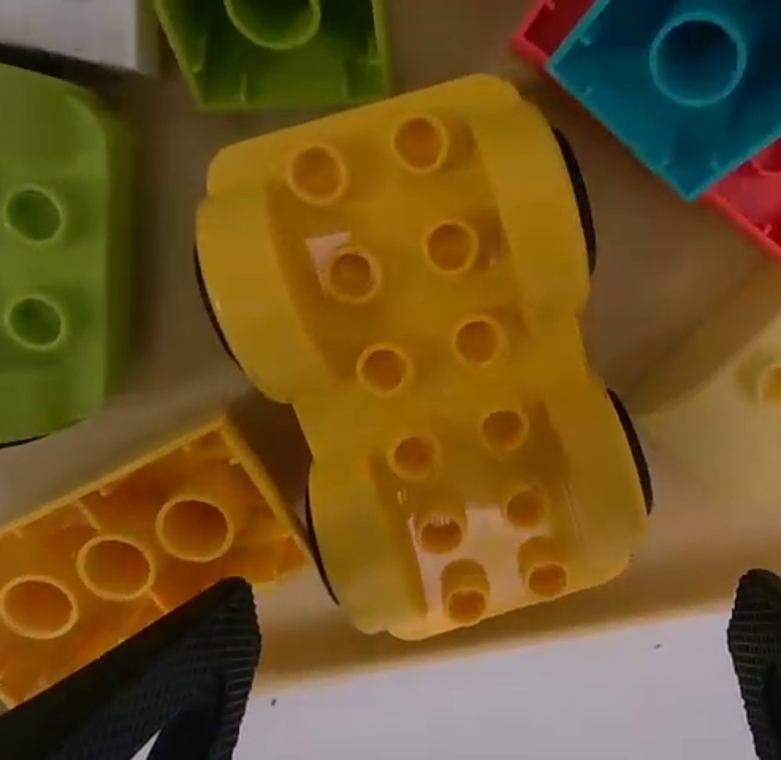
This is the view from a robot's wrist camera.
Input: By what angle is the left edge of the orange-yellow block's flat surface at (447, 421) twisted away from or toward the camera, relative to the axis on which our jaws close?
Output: Toward by 6 deg.
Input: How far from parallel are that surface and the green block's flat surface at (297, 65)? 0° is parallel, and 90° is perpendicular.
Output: 12 deg.
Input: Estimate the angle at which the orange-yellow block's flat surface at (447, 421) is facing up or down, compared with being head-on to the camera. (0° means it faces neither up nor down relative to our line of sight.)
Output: Down by 16 deg.
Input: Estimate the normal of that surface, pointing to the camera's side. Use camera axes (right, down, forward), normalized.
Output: (-0.05, 0.21, -0.98)
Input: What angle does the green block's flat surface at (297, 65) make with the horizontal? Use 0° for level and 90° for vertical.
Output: 8 deg.
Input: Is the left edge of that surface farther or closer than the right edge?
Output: Farther.
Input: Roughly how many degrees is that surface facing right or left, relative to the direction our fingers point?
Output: Right by 3 deg.
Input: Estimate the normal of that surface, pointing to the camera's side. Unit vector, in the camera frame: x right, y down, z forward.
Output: (-0.10, 0.40, -0.91)
